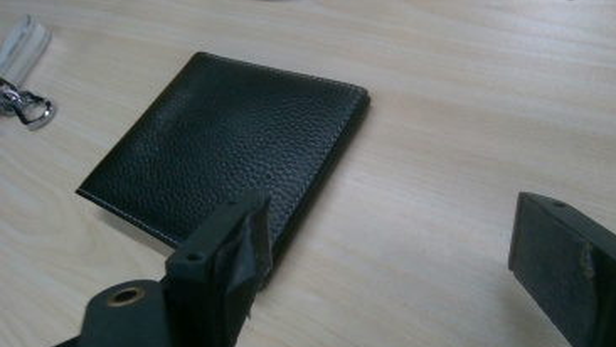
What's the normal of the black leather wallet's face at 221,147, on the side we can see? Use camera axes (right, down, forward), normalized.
[-0.35, -0.47, -0.81]

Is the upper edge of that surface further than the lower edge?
yes

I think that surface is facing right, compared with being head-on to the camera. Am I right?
no

